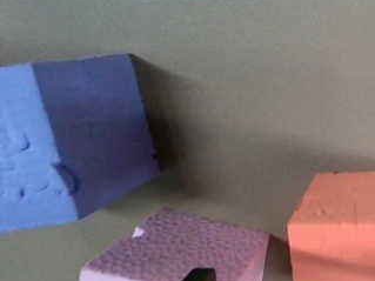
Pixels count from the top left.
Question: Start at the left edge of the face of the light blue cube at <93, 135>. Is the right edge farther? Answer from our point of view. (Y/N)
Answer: Y

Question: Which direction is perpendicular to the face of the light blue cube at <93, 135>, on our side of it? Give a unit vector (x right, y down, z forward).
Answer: [0.86, -0.13, -0.49]

